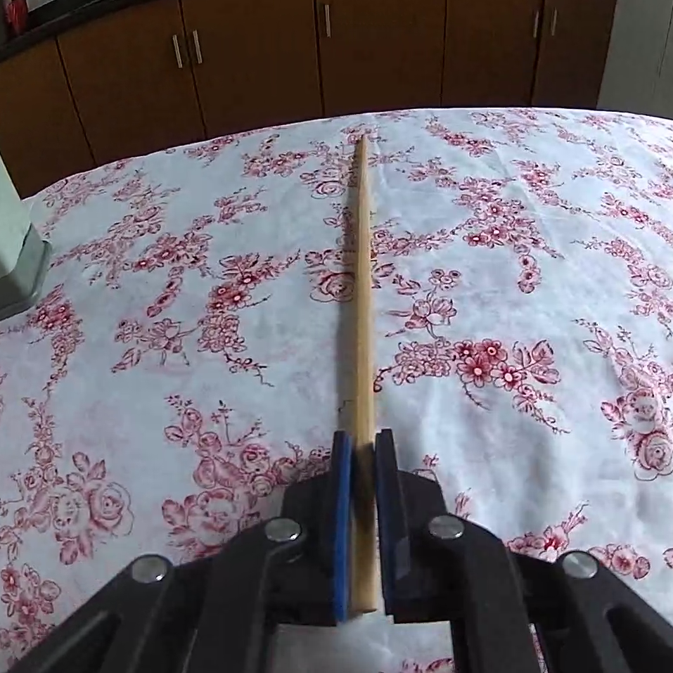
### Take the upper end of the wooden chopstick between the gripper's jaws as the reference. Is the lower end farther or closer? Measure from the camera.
closer

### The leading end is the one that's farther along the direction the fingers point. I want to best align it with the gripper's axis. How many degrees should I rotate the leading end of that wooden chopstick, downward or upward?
turn it 35 degrees down

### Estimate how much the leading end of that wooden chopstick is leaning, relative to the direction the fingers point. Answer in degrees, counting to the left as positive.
0

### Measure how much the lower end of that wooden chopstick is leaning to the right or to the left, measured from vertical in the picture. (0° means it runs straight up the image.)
0 degrees

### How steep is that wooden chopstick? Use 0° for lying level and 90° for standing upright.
1 degree

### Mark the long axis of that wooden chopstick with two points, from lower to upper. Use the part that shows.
x=364, y=613 and x=363, y=136

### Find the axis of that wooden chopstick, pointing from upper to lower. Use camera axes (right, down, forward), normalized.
[-0.04, 0.76, -0.65]

